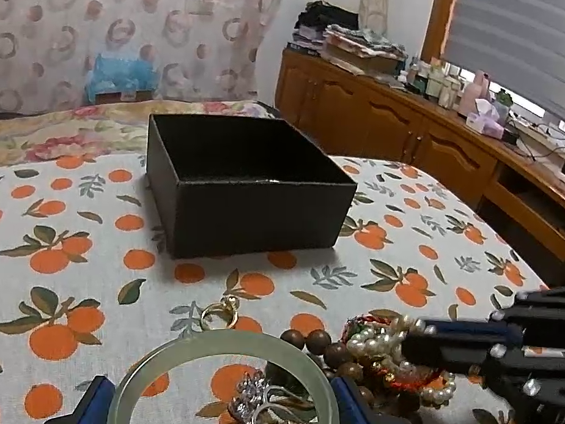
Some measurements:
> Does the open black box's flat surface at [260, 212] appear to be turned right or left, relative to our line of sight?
Right
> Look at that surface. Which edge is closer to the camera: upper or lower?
Upper
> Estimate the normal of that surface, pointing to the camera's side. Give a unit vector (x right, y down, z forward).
(0.39, 0.57, -0.72)
